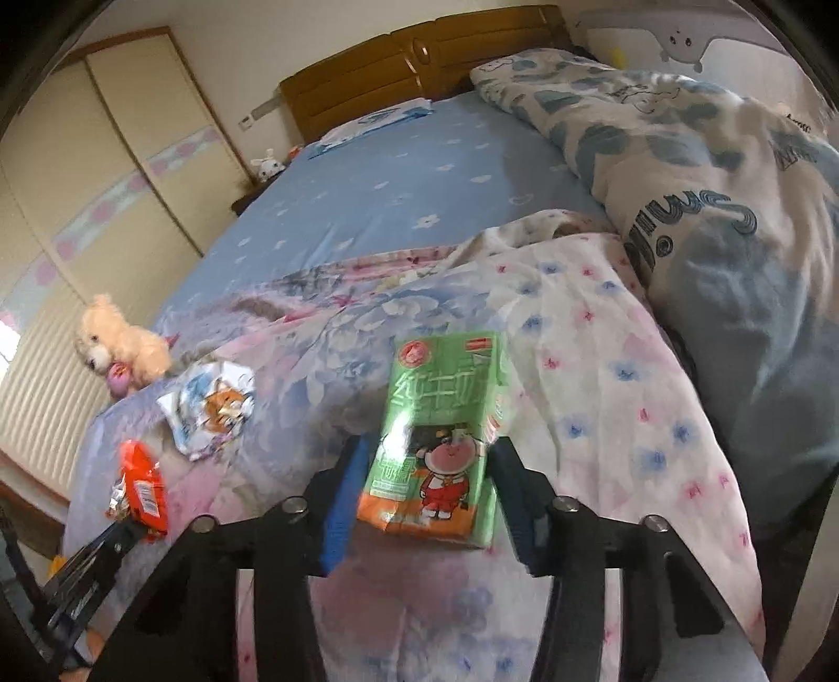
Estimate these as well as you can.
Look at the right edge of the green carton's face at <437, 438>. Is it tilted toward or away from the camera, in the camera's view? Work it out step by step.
Normal (right, down, forward): [-0.33, -0.56, -0.76]
Result: toward the camera
